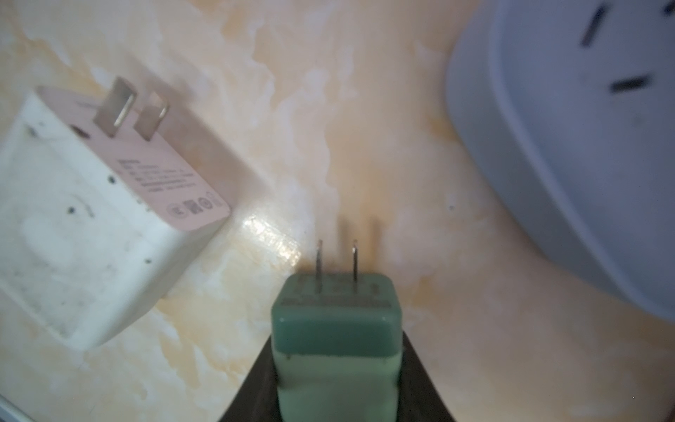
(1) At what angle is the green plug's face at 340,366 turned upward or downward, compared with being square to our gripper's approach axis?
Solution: Up by 18 deg
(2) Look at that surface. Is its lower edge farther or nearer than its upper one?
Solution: Farther
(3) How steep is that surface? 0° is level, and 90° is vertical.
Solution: 3 deg
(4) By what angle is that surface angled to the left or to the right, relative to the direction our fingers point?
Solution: Left by 5 deg
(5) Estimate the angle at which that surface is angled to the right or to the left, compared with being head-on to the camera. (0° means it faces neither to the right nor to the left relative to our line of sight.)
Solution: Left by 4 deg
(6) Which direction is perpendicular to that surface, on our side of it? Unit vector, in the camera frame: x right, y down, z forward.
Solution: x=-0.06, y=0.14, z=-0.99
